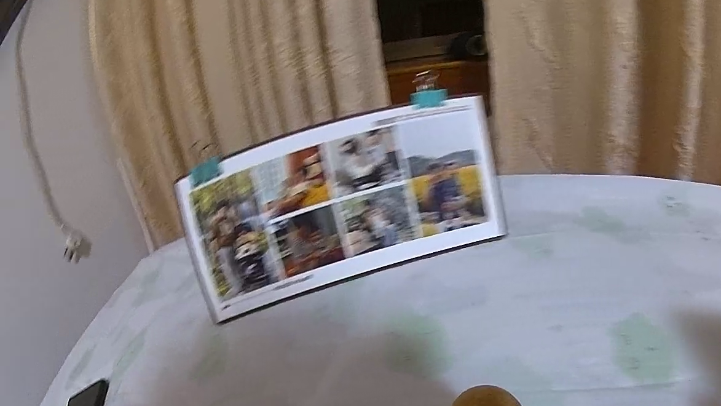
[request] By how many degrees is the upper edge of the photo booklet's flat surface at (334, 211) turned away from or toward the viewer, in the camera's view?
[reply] 3° toward
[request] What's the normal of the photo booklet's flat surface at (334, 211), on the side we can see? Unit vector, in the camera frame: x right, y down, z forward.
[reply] x=0.02, y=0.03, z=-1.00
